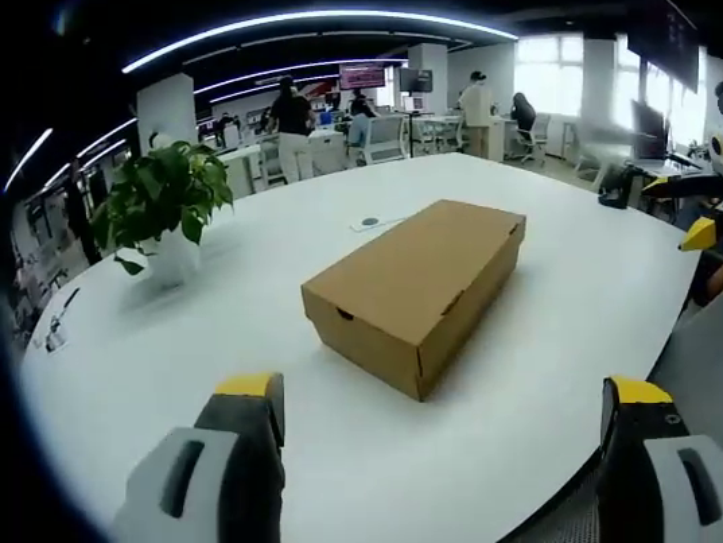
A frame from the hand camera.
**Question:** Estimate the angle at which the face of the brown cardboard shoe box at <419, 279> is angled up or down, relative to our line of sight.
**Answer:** Up by 55°

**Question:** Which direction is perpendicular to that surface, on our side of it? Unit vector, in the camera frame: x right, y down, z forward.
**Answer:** x=-0.16, y=-0.83, z=-0.53

